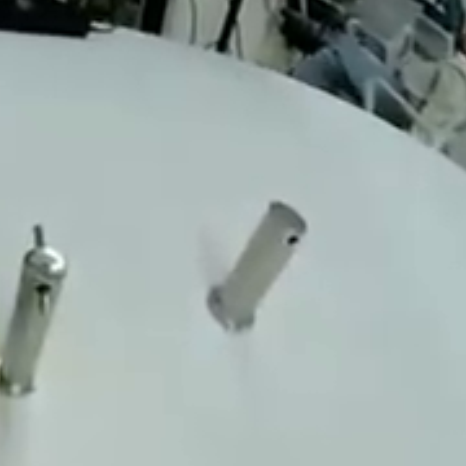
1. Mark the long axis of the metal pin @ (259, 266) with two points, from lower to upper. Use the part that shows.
(222, 322) and (293, 209)
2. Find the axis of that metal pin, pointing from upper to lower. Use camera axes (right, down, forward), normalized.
x=-0.45, y=0.74, z=0.50
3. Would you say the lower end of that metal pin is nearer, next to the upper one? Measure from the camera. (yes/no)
No.
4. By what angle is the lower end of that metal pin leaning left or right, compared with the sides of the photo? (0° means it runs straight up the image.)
Left by 32 deg.
